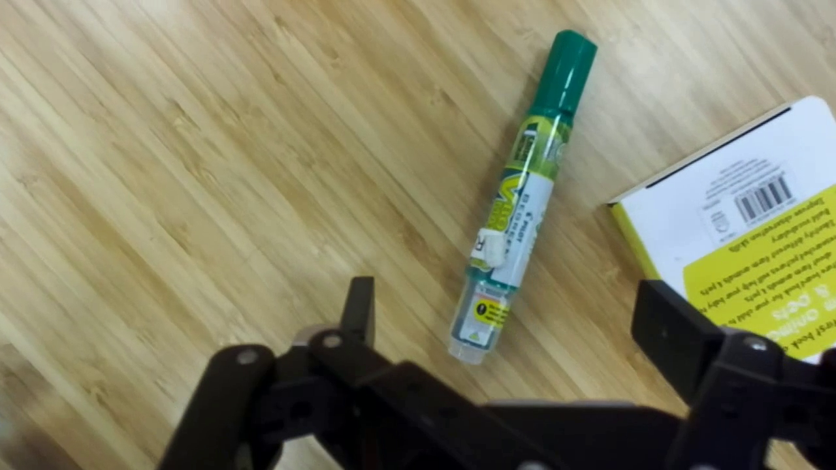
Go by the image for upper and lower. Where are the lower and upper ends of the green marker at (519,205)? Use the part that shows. (464,362) and (581,32)
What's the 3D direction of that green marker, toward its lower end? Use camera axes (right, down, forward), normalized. (-0.34, 0.94, -0.02)
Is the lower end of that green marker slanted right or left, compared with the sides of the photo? Left
